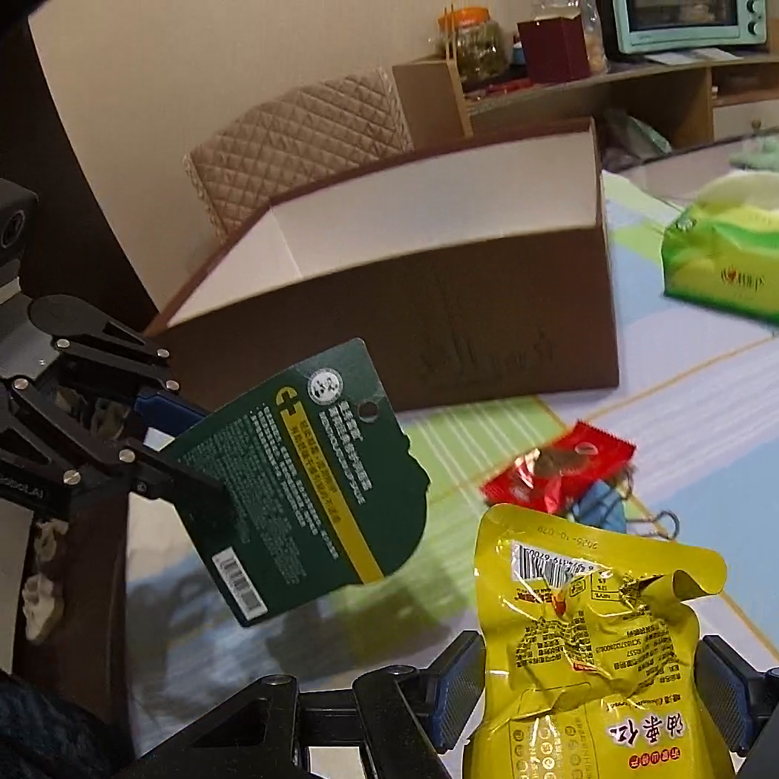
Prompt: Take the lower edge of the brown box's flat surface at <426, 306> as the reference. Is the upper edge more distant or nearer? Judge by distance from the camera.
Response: Nearer

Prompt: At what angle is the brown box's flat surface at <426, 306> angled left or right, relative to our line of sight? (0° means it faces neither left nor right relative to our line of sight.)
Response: 14° left

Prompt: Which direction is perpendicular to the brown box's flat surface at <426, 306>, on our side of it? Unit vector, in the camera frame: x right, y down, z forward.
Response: [-0.23, 0.67, -0.70]

